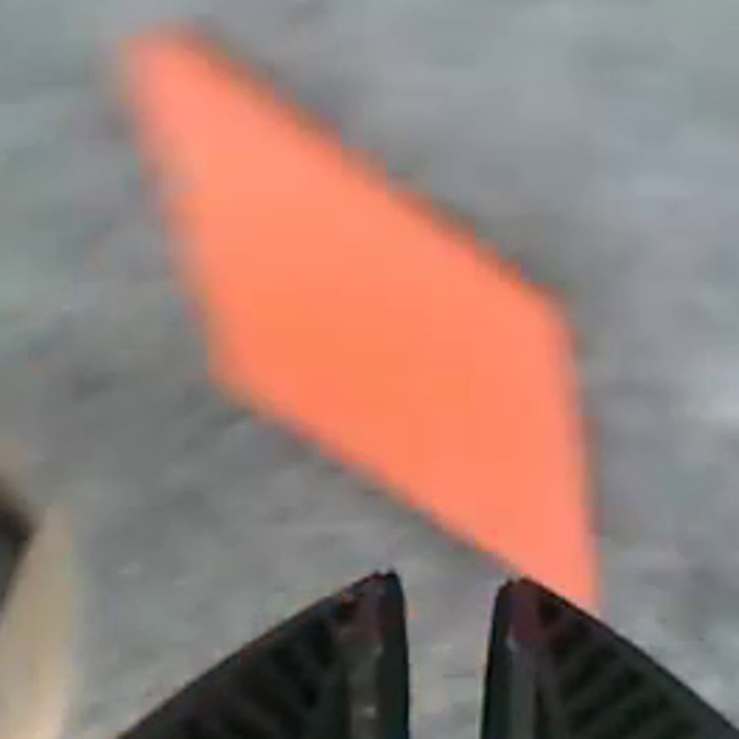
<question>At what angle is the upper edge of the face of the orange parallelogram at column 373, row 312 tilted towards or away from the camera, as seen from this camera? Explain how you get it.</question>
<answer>Normal (right, down, forward): (-0.07, 0.42, -0.90)
Result: 22 degrees towards</answer>
